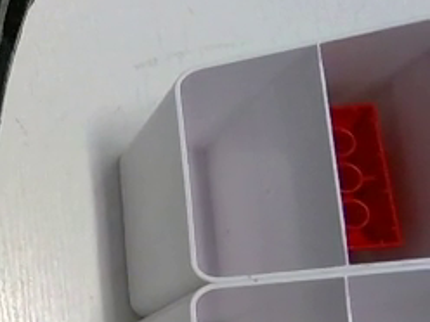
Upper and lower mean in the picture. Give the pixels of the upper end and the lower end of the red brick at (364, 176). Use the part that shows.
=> (352, 100) and (376, 251)
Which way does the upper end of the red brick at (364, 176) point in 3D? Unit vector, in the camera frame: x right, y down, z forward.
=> x=-0.15, y=-0.91, z=0.40
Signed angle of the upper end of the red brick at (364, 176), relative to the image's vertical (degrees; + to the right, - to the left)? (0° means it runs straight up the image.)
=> -9
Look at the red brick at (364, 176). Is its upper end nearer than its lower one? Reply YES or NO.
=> NO
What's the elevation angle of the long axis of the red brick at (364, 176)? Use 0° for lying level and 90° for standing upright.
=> 0 deg
